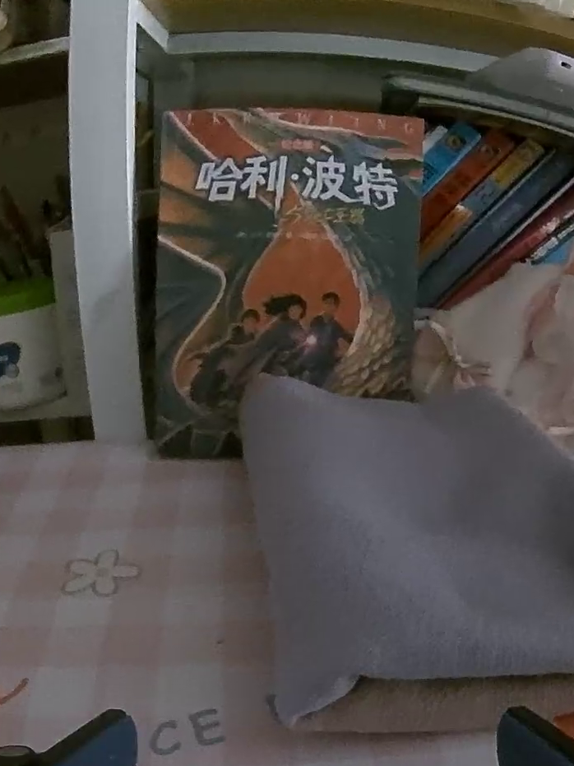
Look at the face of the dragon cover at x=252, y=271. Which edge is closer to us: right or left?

right

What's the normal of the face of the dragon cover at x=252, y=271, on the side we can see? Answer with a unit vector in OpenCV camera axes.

x=-0.09, y=0.09, z=-0.99

